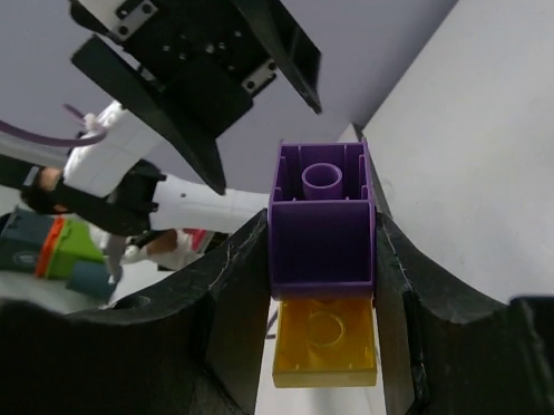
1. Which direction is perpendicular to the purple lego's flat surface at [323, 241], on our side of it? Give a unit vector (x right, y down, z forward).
(-0.13, 0.20, -0.97)
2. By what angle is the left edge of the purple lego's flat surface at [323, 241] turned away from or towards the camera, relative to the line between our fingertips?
towards the camera by 1 deg
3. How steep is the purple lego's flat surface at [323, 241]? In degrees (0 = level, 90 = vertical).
67 deg
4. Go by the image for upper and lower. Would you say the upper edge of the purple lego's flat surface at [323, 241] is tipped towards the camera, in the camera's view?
yes
